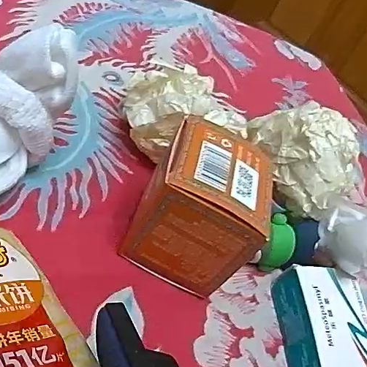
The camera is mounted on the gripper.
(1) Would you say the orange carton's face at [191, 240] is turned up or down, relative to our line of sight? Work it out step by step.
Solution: Normal (right, down, forward): [-0.19, 0.64, -0.74]
Result: Down
